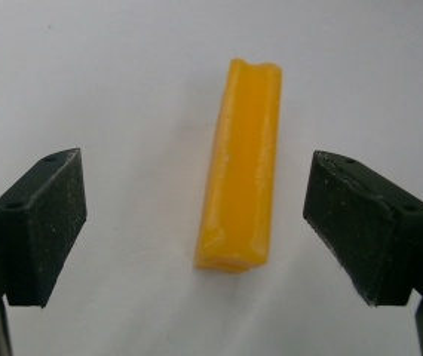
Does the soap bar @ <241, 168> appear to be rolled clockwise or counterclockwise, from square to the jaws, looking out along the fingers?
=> clockwise
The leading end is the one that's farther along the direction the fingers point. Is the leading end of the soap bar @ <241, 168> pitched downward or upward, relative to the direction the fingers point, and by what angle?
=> upward by 50°
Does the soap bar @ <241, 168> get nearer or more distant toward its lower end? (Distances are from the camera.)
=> nearer
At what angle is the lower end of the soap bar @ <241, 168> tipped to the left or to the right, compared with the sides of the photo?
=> to the left by 5°
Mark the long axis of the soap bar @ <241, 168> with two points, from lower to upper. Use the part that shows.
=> <232, 273> and <250, 60>
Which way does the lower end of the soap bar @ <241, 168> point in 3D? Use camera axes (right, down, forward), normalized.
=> (-0.11, 0.91, -0.39)
